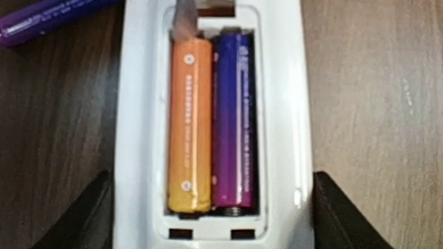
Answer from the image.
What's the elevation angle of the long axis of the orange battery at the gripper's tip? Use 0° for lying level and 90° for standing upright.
5°

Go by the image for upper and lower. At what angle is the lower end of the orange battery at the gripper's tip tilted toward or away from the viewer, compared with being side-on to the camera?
5° toward the viewer

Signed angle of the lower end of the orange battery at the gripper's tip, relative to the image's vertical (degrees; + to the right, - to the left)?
-2

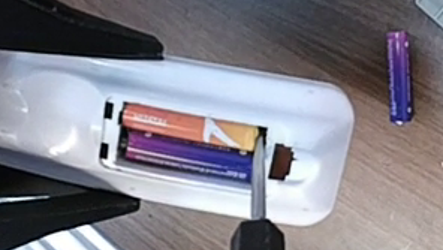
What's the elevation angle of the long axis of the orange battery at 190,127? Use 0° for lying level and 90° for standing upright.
29°

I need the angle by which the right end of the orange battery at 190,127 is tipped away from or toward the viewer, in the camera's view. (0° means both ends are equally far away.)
0°

